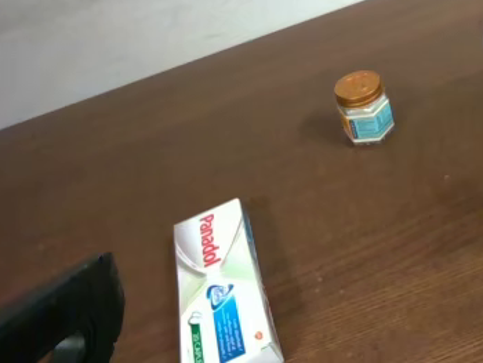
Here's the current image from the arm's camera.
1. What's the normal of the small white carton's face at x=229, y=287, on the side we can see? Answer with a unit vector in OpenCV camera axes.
[-0.39, -0.69, -0.61]
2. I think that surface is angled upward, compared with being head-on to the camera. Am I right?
Yep
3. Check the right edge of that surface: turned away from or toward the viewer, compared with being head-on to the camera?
Toward the viewer
